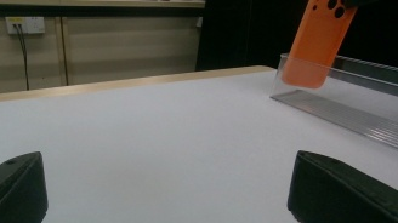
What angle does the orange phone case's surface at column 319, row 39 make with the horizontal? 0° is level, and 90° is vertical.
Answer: 77 deg
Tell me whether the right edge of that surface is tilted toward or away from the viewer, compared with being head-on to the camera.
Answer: away
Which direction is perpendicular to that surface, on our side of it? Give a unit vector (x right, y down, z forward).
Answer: (0.09, 0.20, -0.98)
